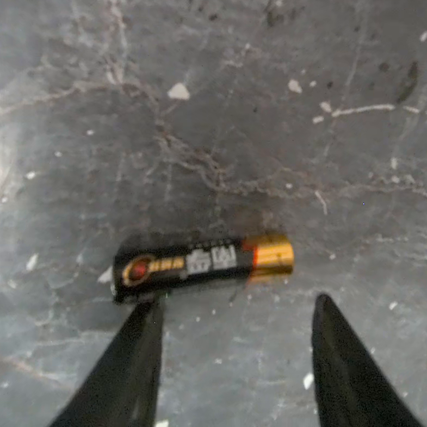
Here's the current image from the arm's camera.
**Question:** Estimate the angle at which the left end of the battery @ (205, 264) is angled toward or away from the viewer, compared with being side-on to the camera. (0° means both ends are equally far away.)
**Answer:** toward the viewer by 9°

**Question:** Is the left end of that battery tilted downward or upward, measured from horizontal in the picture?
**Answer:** downward

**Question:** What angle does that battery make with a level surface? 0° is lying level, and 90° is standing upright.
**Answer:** 2°

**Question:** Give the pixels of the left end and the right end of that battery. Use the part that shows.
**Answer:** (112, 278) and (292, 250)

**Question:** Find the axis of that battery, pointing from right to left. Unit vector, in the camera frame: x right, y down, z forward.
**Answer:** [-0.98, 0.10, -0.17]

